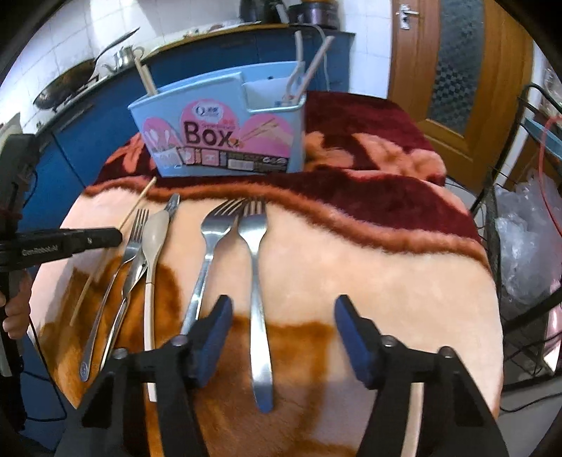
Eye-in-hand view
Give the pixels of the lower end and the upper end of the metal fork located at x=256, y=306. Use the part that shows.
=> x=266, y=412 and x=251, y=198
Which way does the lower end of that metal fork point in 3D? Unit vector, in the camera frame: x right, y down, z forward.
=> (0.11, 0.77, -0.63)
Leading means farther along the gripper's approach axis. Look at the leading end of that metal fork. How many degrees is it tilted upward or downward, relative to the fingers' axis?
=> up by 40 degrees
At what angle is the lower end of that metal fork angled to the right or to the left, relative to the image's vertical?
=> right by 4 degrees
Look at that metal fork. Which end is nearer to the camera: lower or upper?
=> lower
